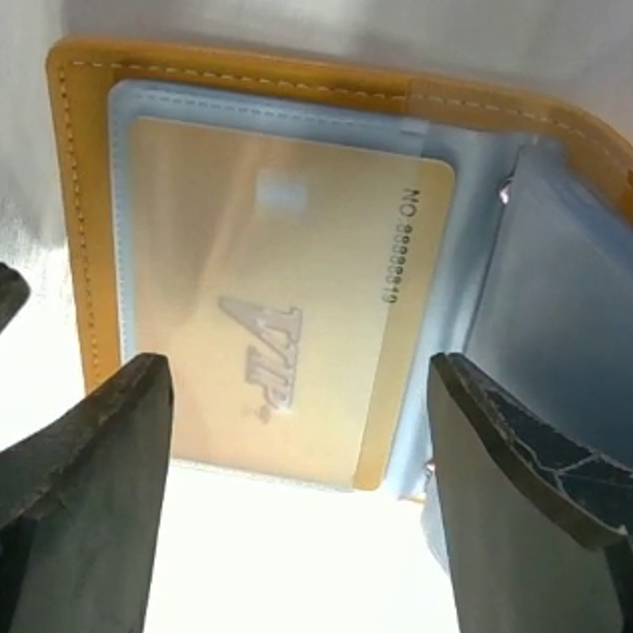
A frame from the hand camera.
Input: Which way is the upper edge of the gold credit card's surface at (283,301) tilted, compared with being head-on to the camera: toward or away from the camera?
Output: toward
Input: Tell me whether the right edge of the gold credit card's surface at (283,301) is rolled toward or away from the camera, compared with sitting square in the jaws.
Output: toward
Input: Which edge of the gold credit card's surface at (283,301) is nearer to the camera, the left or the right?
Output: right
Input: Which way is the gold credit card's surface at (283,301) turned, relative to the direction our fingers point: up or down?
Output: up
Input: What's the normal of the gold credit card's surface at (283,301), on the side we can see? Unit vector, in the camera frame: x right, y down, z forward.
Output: [-0.14, 0.65, -0.75]
